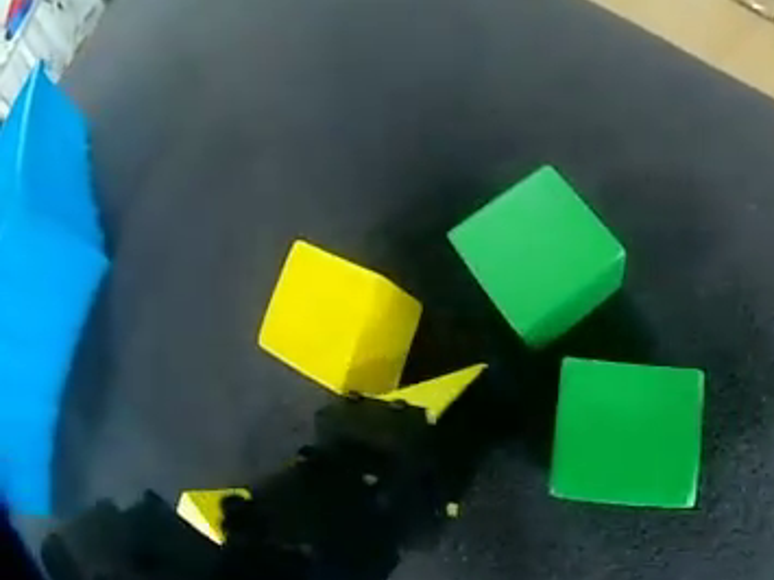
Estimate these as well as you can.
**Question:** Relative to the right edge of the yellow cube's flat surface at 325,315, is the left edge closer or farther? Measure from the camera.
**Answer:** farther

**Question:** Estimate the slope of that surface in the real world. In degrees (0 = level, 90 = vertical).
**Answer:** 3 deg

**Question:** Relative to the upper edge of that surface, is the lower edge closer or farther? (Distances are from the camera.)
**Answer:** closer

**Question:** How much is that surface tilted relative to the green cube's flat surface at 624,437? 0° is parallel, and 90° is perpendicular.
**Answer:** 3 deg

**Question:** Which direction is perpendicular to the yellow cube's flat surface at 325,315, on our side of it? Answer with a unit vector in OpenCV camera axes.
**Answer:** [-0.39, -0.25, -0.89]

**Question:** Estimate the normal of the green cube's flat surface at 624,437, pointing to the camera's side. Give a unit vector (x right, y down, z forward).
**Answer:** [-0.43, -0.27, -0.86]

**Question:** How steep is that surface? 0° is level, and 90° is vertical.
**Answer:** 1 deg

